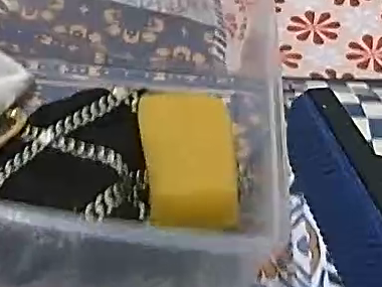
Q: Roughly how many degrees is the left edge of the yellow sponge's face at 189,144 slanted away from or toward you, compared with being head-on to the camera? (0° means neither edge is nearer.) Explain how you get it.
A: Normal (right, down, forward): x=-0.04, y=-0.74, z=-0.67
Result: away from me by 4 deg
